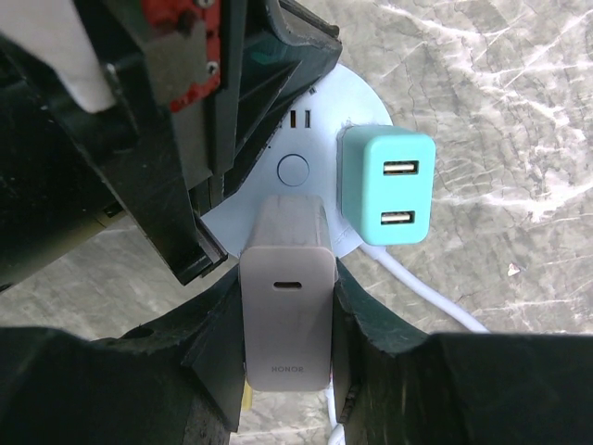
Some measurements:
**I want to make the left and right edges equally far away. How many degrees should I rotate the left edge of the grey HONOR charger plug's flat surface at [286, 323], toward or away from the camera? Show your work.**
Normal (right, down, forward): (0.02, 0.27, -0.96)
Result: 0°.

